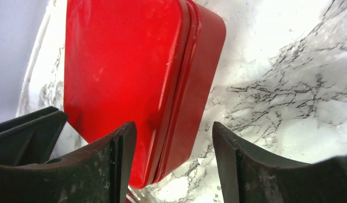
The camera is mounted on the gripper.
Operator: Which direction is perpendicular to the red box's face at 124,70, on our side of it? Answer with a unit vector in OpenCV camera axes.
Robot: (-0.63, 0.13, -0.77)
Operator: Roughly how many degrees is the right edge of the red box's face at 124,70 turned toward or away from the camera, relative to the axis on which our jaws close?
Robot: Toward by 36°.
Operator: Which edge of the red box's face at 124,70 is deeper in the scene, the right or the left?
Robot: Left.
